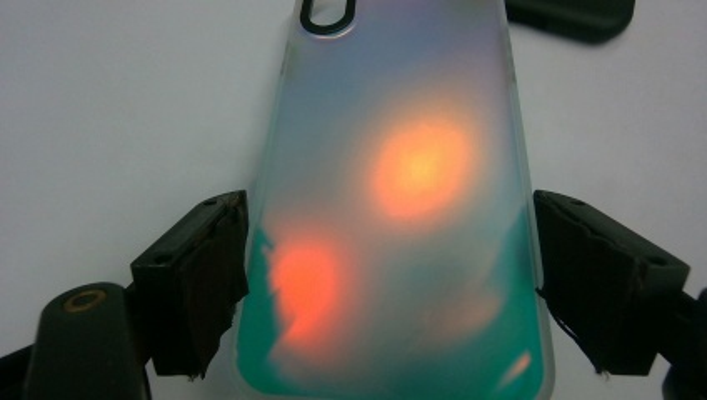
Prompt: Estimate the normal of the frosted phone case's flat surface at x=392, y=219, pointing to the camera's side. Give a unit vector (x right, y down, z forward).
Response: x=-0.08, y=-0.37, z=-0.92

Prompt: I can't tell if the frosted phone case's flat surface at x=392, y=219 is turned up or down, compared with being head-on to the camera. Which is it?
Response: up

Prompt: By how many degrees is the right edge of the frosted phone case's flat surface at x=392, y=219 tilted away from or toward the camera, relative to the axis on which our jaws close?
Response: 4° toward

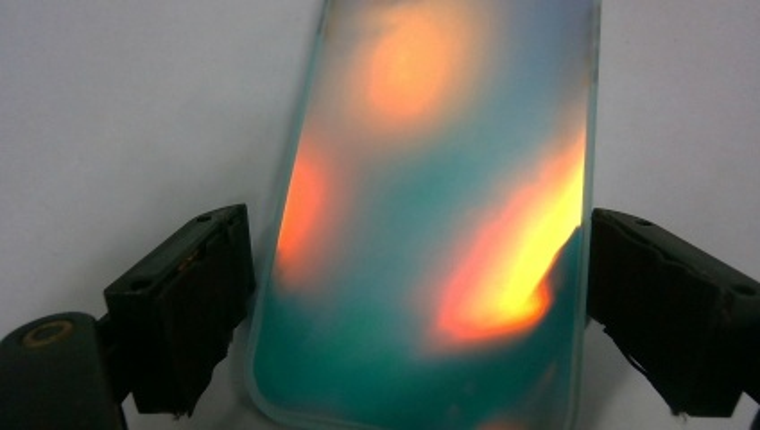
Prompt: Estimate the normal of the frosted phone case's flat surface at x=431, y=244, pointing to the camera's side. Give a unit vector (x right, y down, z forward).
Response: x=-0.03, y=-0.22, z=-0.97

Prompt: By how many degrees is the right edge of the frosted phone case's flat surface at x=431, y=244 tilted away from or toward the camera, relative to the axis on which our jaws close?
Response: 2° toward

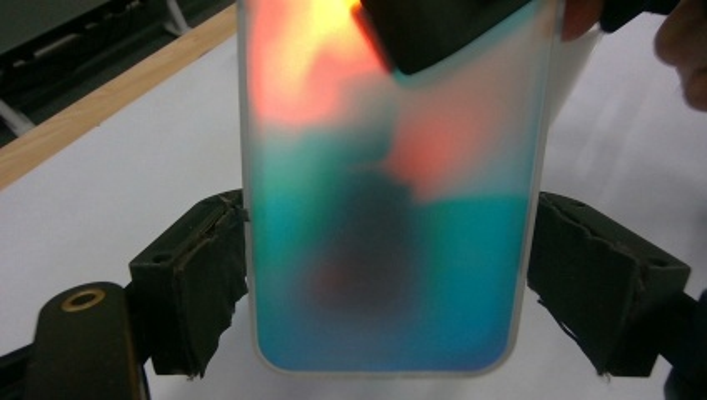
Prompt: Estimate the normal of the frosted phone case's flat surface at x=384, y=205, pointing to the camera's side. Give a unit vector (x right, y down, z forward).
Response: x=-0.03, y=0.26, z=-0.97

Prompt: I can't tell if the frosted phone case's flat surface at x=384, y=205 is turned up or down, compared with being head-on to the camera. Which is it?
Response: down

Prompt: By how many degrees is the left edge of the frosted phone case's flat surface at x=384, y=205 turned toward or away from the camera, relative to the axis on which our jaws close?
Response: 2° away

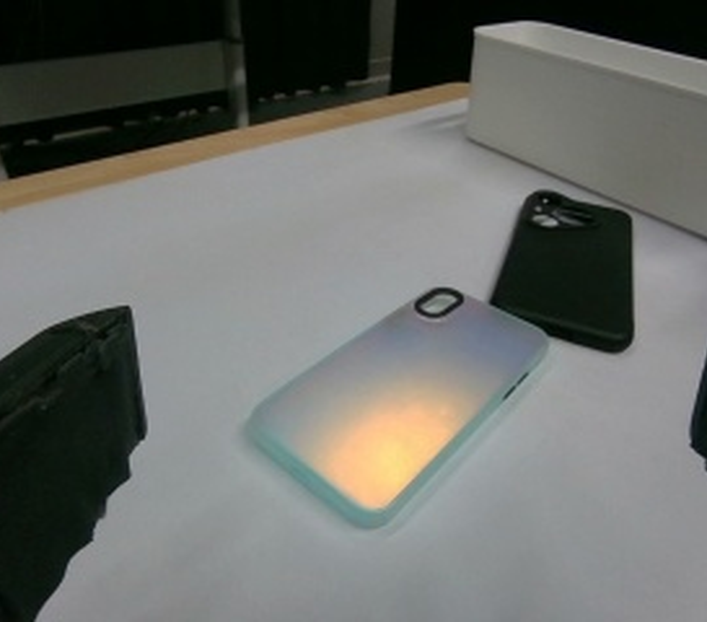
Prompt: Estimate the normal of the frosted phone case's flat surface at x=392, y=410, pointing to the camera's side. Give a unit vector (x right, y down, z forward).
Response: x=0.00, y=-0.79, z=-0.62

